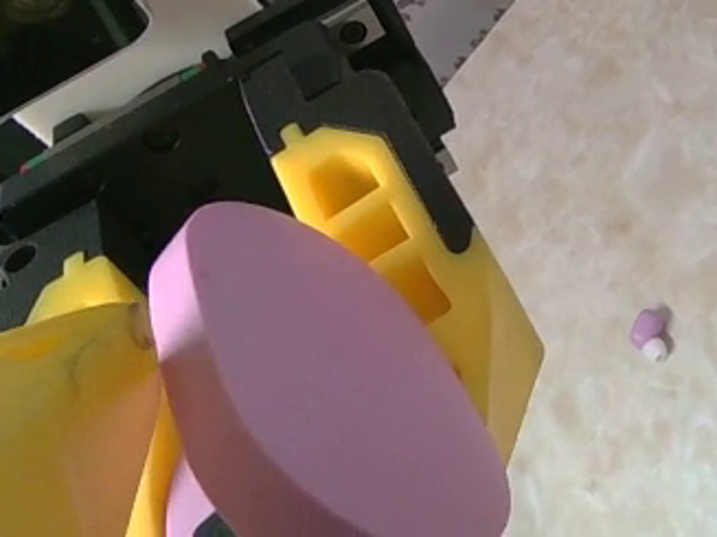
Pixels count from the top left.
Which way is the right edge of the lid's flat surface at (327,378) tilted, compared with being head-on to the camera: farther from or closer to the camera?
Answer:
Farther
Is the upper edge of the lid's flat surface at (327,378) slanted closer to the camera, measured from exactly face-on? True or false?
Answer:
False
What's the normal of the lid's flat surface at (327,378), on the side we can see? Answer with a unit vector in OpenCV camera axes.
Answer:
(0.60, -0.61, -0.52)
